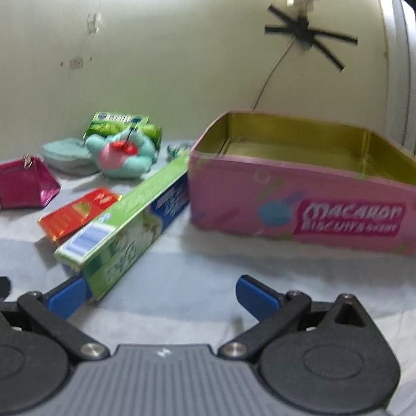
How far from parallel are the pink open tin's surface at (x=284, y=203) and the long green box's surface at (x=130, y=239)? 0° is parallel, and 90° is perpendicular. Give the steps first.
Normal (right, down, forward): x=-0.22, y=0.51, z=-0.83
Other normal: x=0.92, y=0.17, z=-0.35
Result: 80°

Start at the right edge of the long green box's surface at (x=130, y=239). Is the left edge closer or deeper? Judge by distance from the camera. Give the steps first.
Normal (right, down, forward): x=0.92, y=0.17, z=-0.35
Result: closer

